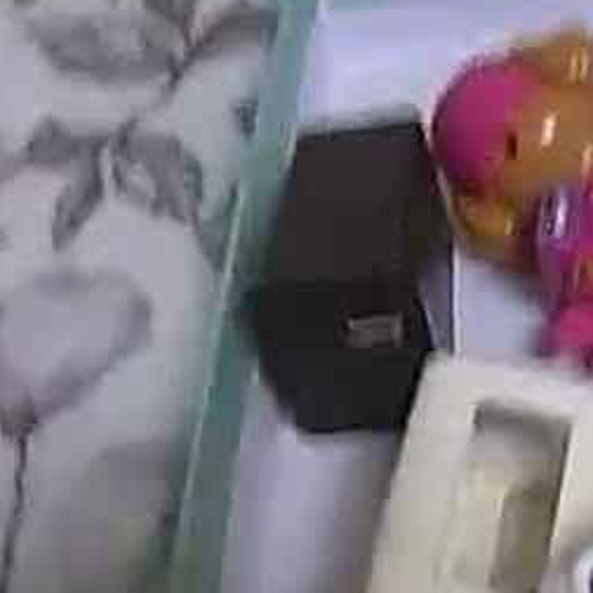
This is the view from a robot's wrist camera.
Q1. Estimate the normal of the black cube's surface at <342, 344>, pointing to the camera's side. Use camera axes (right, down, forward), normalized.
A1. [-0.16, 0.63, -0.76]

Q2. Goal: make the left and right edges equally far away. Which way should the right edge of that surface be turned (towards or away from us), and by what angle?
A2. turn it 10° away from us

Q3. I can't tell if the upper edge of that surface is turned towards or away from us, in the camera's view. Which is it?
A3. towards us

